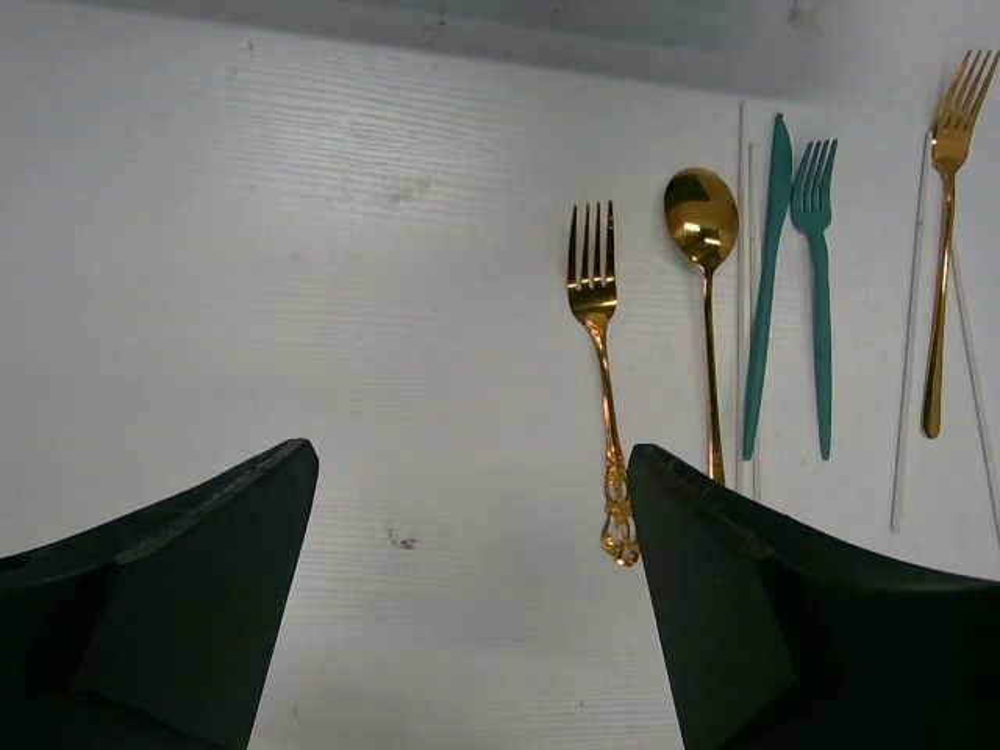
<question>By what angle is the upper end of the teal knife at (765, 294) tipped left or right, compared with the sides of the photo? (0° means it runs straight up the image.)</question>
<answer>7 degrees right.</answer>
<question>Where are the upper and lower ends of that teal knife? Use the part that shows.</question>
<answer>(787, 114) and (745, 460)</answer>
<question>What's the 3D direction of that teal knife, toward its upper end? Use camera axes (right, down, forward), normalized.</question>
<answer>(0.09, -0.99, -0.08)</answer>
